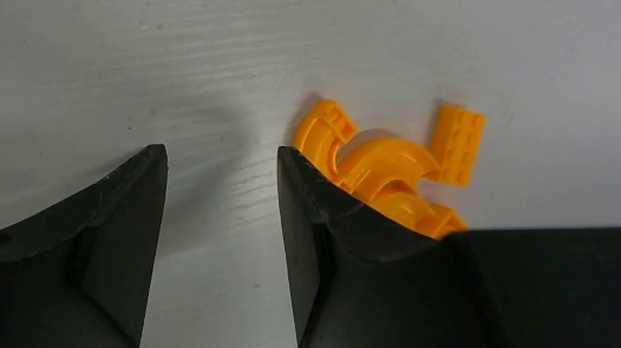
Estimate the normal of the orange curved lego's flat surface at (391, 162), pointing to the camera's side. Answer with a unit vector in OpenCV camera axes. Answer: x=0.43, y=0.24, z=-0.87
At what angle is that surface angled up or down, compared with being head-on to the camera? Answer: Down by 15°.
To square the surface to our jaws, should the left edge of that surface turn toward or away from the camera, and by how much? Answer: Turn it away from the camera by 18°.
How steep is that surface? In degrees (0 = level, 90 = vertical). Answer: 2°.
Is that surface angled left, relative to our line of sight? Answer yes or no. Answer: No.
